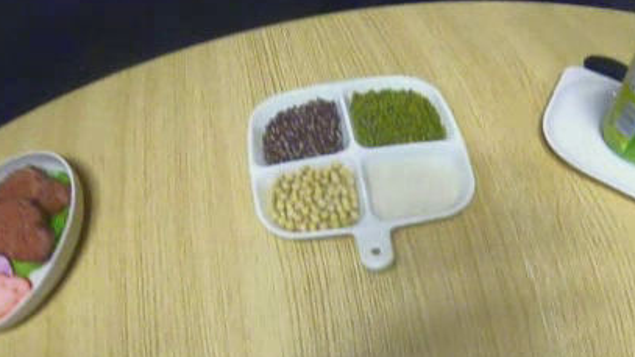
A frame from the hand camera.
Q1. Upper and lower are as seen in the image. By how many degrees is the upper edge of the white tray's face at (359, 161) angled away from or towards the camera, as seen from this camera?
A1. Away from the camera by 38 degrees.

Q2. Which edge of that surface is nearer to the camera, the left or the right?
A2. The right edge.

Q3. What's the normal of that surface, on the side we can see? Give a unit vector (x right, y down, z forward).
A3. x=-0.23, y=-0.58, z=-0.78

